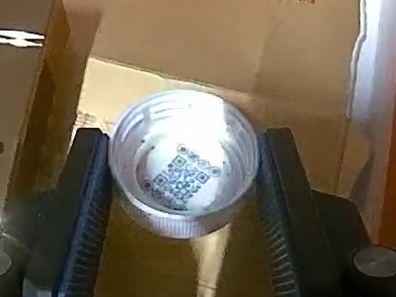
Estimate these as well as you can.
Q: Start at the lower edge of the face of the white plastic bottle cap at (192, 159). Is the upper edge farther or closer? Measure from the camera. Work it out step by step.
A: Normal (right, down, forward): (-0.15, -0.37, -0.92)
Result: farther
